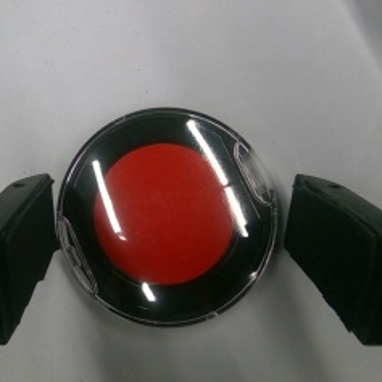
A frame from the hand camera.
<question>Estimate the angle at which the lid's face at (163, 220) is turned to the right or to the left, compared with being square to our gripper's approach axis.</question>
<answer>4 degrees left.</answer>
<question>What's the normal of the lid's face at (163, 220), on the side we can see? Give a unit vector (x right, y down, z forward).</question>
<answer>(0.07, -0.06, -1.00)</answer>
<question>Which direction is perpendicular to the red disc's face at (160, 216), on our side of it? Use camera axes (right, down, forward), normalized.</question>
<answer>(0.07, -0.06, -1.00)</answer>
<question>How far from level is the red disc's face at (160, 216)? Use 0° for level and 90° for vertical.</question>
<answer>1 degree.</answer>
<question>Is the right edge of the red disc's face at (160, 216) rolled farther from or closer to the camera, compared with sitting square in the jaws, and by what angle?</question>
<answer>4 degrees closer.</answer>
